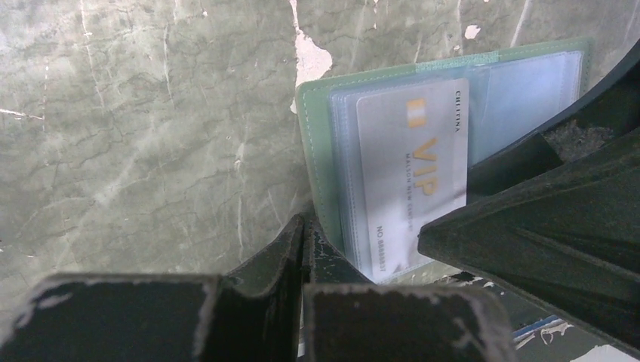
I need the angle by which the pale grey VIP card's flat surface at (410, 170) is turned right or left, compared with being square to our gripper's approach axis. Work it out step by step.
Normal (right, down, forward): [0.23, 0.25, -0.94]
Fingers: [0.01, -0.77, 0.64]
Result: right by 16 degrees
